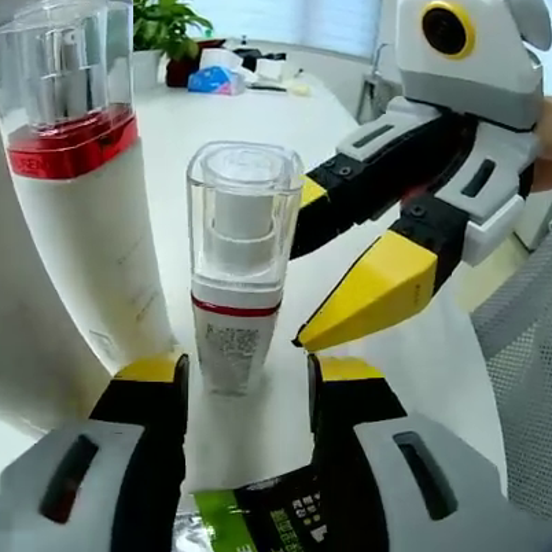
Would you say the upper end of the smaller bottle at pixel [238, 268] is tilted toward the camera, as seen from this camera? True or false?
True
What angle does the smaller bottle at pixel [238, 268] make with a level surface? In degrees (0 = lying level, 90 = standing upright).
79 degrees
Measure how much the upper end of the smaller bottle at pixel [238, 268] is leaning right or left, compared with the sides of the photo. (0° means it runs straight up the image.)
Right by 2 degrees
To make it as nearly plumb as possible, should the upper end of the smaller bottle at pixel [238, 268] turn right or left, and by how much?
Turn it right by 2 degrees
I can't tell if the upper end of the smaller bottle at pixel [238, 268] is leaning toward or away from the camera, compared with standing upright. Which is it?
Away from the camera
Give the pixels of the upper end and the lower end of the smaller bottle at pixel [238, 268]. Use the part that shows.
[242, 142] and [234, 394]
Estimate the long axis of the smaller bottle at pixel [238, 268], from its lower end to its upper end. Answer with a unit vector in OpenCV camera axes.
x=0.09, y=-0.81, z=-0.58
